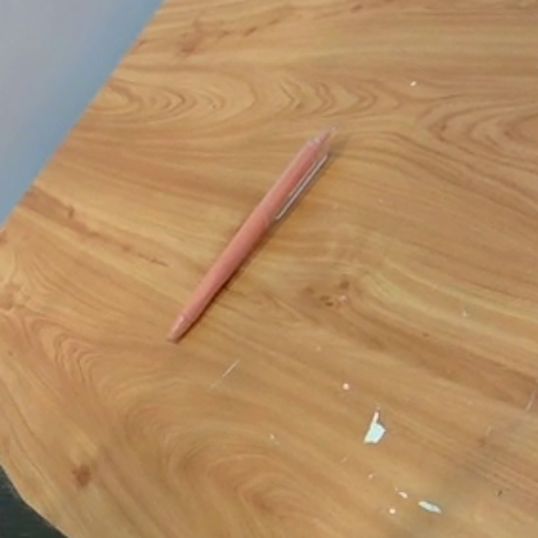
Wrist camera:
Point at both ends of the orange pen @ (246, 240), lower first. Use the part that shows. (168, 338) and (332, 130)
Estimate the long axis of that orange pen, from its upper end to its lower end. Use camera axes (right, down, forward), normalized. (-0.59, 0.80, -0.14)
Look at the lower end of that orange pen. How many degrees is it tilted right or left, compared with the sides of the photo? 38° left
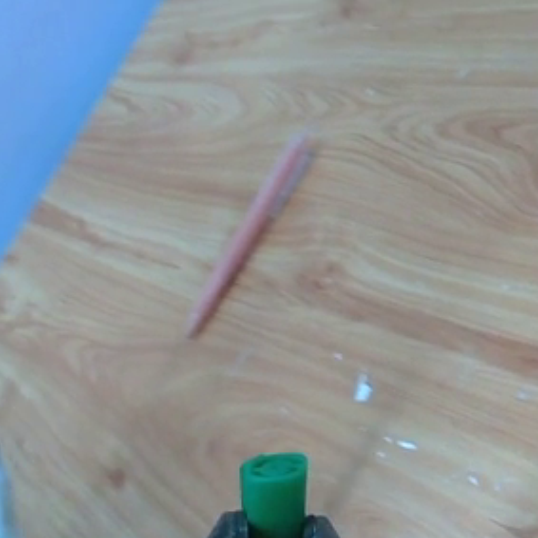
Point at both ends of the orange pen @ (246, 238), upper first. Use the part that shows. (309, 135) and (186, 335)
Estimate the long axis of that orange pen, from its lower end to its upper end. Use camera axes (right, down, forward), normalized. (0.52, -0.84, 0.16)
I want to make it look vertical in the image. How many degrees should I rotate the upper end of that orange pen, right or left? turn it 31° left
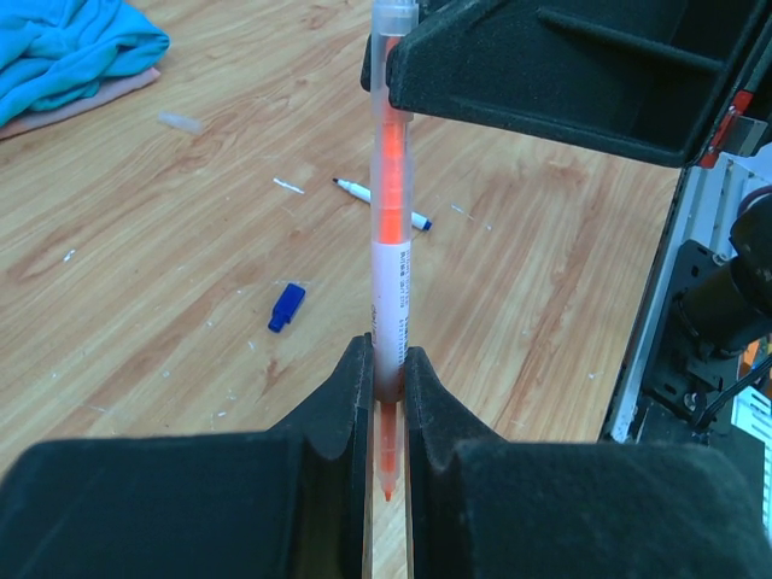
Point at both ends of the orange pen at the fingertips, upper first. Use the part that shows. (385, 0) and (393, 499)
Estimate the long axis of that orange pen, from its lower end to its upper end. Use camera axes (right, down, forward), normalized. (-0.02, -0.92, -0.39)
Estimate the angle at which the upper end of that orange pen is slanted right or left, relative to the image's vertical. 1° left
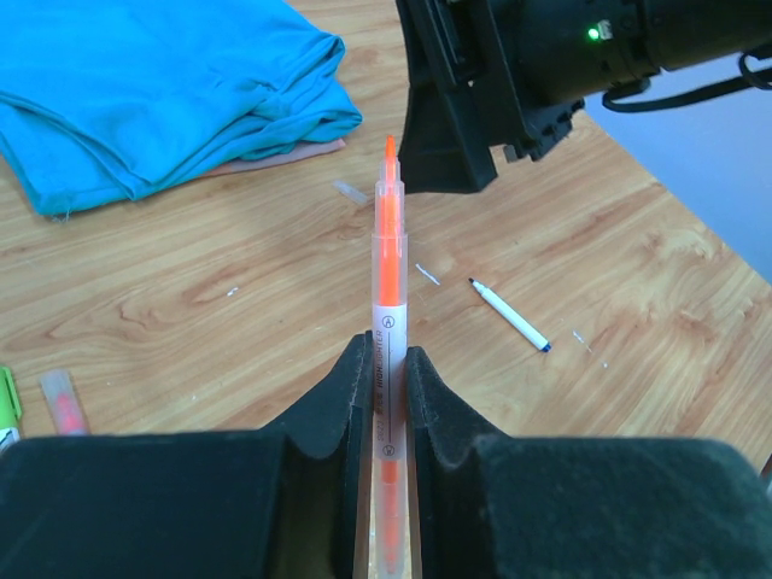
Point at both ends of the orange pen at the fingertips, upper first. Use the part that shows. (389, 136) and (390, 577)
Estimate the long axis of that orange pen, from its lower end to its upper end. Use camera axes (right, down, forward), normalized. (0.00, -0.98, -0.18)
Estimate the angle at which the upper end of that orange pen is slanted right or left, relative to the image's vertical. 0°
